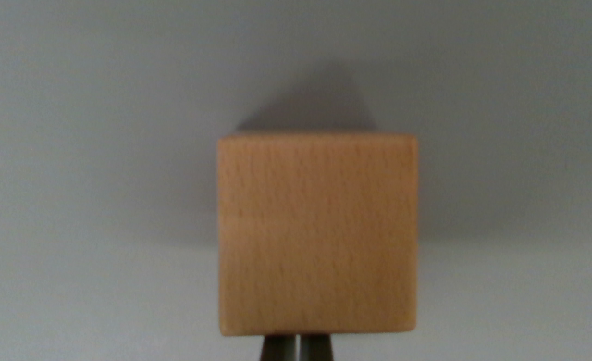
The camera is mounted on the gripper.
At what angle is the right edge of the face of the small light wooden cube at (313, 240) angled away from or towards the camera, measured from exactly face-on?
away from the camera by 2°
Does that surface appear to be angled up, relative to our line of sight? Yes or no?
no
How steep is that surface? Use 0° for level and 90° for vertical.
3°
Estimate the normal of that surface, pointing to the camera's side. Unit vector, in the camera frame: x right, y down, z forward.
(0.00, 0.12, -0.99)
